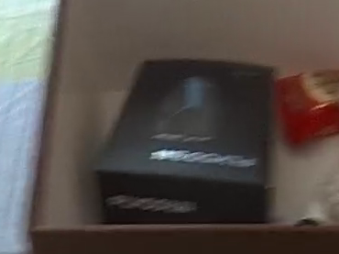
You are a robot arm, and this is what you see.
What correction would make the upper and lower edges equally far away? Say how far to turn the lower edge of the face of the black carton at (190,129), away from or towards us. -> Turn it away from us by 61°.
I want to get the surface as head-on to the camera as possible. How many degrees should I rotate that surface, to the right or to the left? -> Turn it to the right by 1°.
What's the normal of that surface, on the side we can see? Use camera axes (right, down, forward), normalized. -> [-0.03, -0.88, -0.48]
